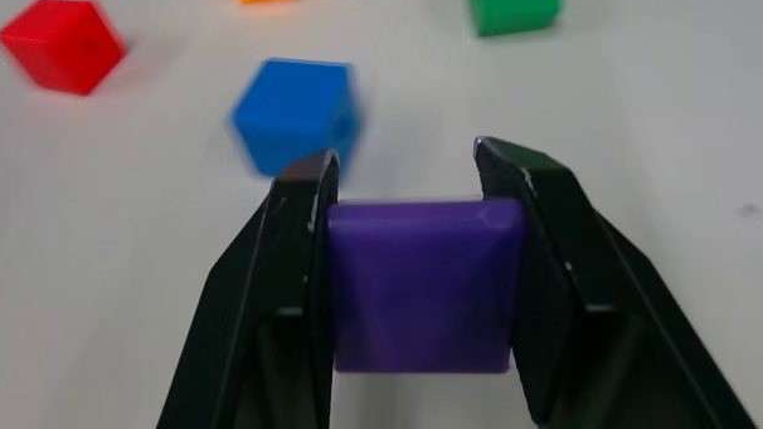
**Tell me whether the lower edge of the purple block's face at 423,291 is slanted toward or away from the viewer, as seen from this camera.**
away

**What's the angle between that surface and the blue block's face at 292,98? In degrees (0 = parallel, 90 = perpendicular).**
58°

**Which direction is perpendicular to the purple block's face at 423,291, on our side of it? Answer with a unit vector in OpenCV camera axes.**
x=0.00, y=0.52, z=-0.86

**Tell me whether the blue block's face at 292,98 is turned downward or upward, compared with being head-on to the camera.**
up

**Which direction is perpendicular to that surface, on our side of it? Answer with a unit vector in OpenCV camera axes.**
x=-0.04, y=-0.44, z=-0.90

